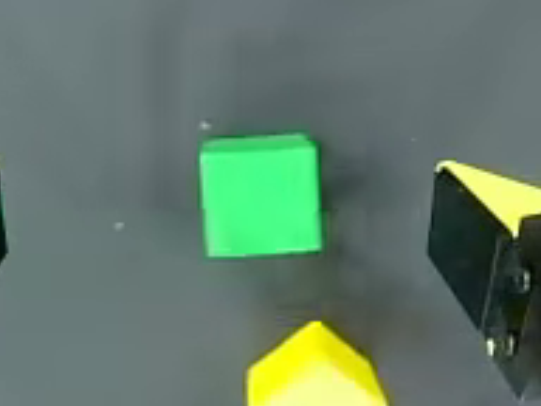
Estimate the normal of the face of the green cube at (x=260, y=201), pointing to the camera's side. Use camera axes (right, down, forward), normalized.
[0.03, 0.24, -0.97]

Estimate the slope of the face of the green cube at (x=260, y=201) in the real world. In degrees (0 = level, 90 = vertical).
1°

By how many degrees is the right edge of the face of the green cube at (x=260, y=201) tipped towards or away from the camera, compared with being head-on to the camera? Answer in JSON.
{"direction": "away", "degrees": 1}

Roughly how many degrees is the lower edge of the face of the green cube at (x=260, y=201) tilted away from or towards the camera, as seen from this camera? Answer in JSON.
{"direction": "away", "degrees": 14}

